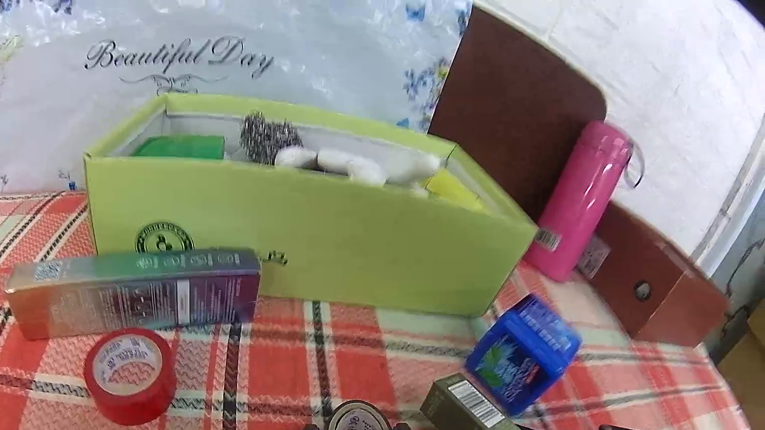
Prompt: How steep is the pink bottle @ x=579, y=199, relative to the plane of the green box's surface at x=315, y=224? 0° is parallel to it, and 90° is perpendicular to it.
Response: 16°

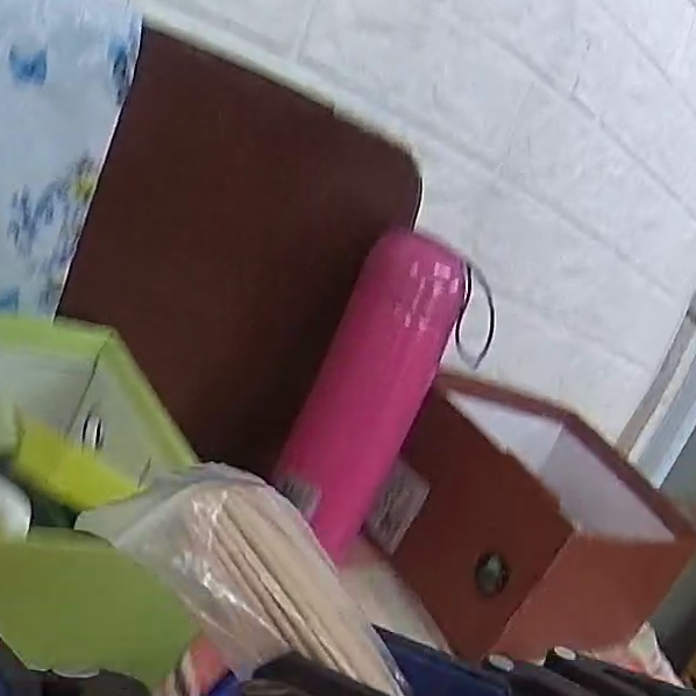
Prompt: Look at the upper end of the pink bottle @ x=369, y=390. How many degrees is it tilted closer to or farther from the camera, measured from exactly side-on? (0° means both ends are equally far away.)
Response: closer by 4°

